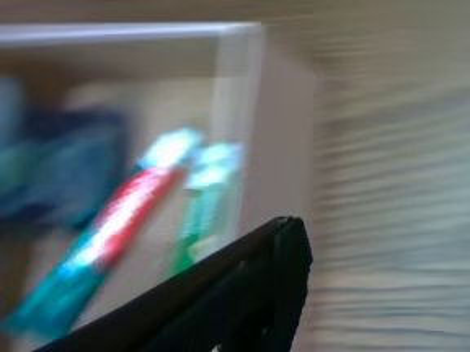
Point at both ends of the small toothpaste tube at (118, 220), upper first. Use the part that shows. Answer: (187, 127) and (30, 337)
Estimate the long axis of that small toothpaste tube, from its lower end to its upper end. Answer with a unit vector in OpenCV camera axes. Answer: (0.51, -0.84, -0.21)
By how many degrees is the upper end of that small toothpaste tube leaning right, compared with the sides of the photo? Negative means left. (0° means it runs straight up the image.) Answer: 37
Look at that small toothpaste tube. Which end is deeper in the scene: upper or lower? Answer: Lower.
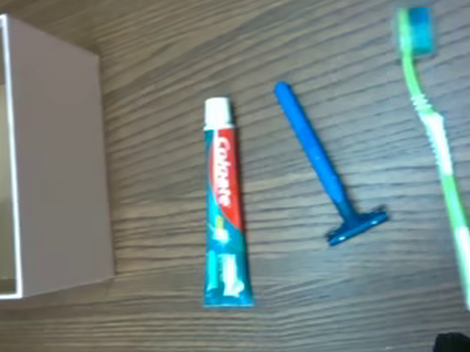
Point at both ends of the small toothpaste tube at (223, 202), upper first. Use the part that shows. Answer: (217, 97) and (229, 308)
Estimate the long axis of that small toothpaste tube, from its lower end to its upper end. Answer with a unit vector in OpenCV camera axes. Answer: (-0.06, -1.00, 0.04)
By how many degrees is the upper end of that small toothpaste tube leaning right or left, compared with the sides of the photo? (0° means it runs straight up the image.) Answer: 3 degrees left.
